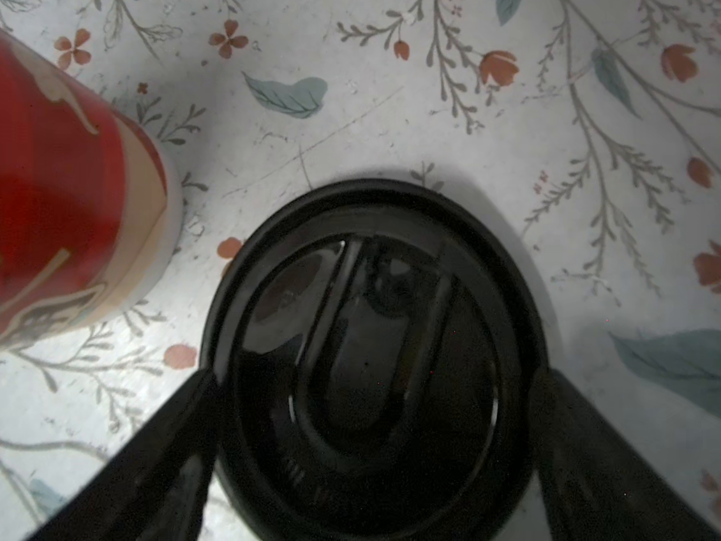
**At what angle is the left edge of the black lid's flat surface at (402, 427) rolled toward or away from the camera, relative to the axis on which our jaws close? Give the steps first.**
Normal (right, down, forward): x=-0.10, y=0.03, z=-0.99
Line between the fingertips: x=1.00, y=0.01, z=-0.05
Result: 3 degrees away

